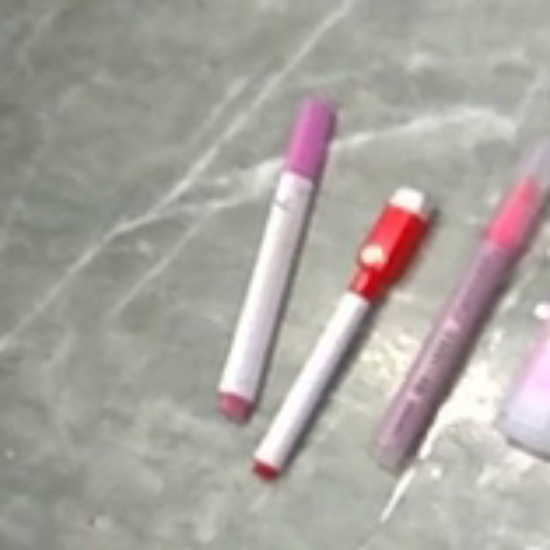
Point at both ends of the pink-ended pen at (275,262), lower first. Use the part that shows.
(230,420) and (322,99)

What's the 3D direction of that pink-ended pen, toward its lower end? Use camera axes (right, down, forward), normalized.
(-0.25, 0.92, -0.29)

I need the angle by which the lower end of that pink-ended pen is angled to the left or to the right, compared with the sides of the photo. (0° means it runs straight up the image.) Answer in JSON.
{"direction": "left", "degrees": 16}

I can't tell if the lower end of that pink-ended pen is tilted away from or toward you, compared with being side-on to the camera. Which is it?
Toward.

